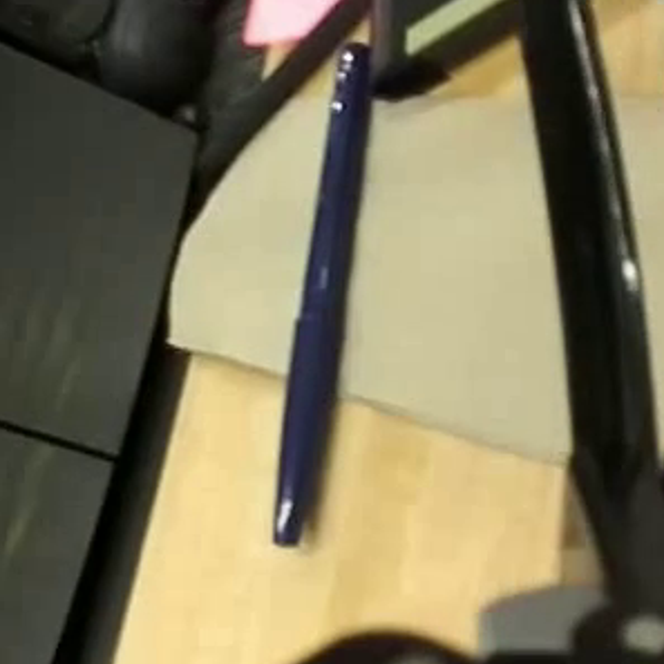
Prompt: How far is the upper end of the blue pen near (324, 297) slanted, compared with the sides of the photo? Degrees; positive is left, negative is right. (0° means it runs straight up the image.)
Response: -8

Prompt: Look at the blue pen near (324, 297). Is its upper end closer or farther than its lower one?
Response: farther

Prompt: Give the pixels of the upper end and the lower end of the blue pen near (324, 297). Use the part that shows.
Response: (361, 43) and (289, 546)

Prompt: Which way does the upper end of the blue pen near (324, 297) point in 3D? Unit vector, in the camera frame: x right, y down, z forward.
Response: (0.13, -0.93, 0.34)

